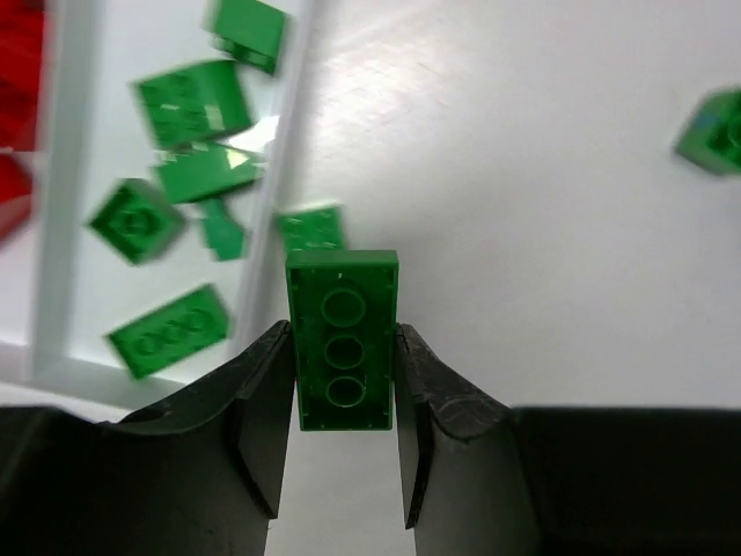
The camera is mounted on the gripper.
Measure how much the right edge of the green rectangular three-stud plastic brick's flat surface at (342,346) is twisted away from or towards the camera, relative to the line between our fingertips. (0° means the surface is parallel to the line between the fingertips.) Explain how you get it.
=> Normal (right, down, forward): (0.05, 0.45, -0.89)
Line between the fingertips: (1.00, 0.00, 0.01)
Result: away by 3°
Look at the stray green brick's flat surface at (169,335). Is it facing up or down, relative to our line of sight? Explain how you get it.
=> Normal (right, down, forward): (0.01, 0.22, -0.98)
Result: down
